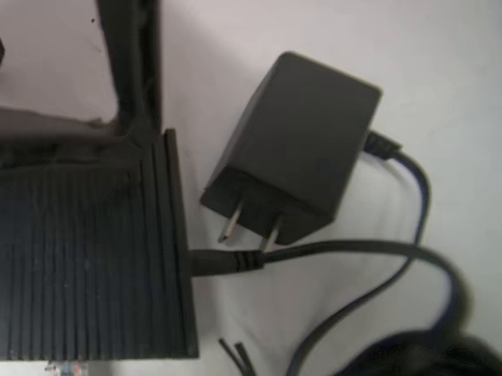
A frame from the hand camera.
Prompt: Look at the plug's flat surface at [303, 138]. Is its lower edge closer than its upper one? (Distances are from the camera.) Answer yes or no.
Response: yes

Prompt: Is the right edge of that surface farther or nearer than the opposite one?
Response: farther

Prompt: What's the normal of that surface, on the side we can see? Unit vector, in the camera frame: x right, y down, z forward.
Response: (0.43, -0.45, -0.78)

